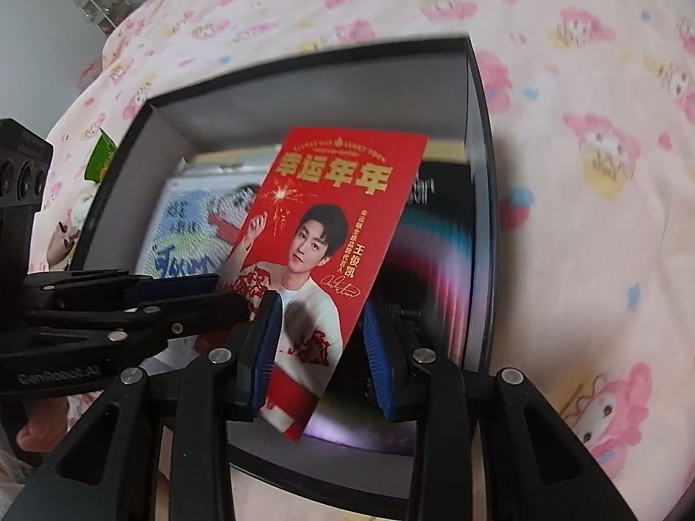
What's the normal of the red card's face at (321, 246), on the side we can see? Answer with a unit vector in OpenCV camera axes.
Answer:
x=-0.46, y=-0.19, z=-0.87
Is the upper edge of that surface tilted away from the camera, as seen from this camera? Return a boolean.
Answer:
True
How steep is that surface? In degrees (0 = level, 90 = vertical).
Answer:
15°
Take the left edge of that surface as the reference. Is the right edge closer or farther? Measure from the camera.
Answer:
Closer
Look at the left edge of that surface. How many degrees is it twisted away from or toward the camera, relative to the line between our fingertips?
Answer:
32° away
